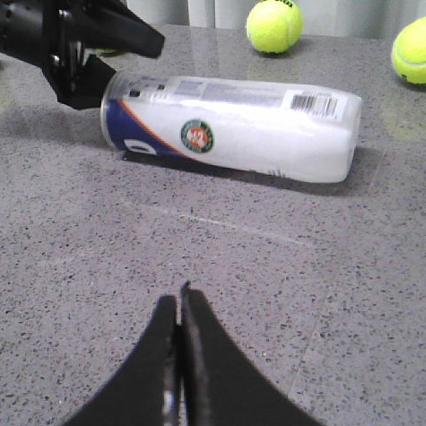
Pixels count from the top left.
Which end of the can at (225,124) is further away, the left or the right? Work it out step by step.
Ends: right (355,147); left (102,102)
Axis, left to right (right, down, forward): (0.93, 0.24, -0.27)
Result: The left end.

